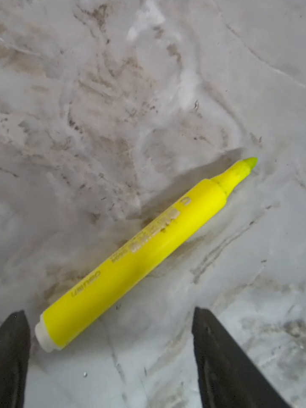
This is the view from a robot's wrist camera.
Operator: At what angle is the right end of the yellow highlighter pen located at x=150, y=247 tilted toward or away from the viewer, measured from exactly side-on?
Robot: away from the viewer by 10 degrees
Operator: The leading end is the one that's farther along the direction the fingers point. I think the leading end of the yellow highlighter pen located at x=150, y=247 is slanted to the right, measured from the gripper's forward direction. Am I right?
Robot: yep
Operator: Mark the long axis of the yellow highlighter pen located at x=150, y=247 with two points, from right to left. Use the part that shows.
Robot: x=254, y=156 and x=39, y=343
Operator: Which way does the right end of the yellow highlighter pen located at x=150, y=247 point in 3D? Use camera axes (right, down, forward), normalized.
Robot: (0.77, -0.60, 0.23)
